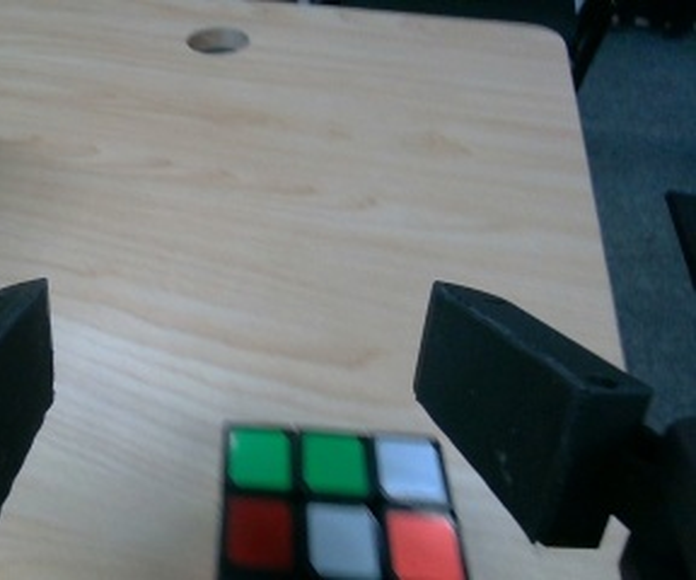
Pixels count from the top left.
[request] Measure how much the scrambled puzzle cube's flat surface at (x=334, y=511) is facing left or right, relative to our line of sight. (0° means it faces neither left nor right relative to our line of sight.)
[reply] right by 11°
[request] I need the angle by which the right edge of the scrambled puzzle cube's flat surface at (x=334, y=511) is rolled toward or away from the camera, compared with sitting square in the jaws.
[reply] toward the camera by 4°
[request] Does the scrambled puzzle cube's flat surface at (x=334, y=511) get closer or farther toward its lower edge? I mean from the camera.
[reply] closer
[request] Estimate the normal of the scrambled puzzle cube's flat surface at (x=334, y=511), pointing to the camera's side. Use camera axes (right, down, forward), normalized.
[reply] [0.18, -0.65, -0.74]
